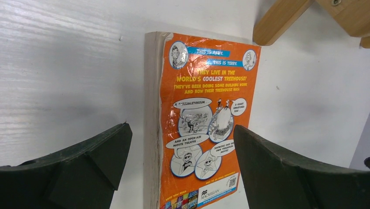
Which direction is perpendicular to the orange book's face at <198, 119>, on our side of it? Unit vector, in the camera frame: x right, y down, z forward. (0.55, 0.25, -0.80)
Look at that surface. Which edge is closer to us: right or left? Left.
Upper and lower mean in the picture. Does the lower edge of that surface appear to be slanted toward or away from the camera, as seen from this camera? Away.
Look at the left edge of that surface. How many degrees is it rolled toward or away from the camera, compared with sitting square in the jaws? 35° toward.
